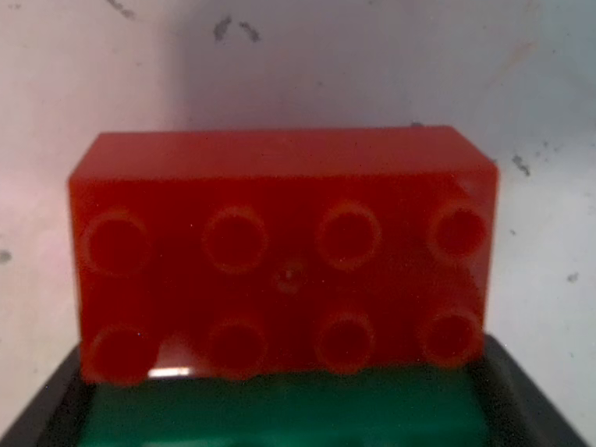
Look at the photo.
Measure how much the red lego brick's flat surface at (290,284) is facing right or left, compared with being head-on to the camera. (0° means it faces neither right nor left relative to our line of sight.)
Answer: 7 degrees right
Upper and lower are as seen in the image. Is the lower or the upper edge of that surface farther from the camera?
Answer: Lower
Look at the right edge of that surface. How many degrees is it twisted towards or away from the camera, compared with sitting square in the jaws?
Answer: 5 degrees away
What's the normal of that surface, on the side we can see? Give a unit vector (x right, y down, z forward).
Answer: (0.13, 0.39, -0.91)
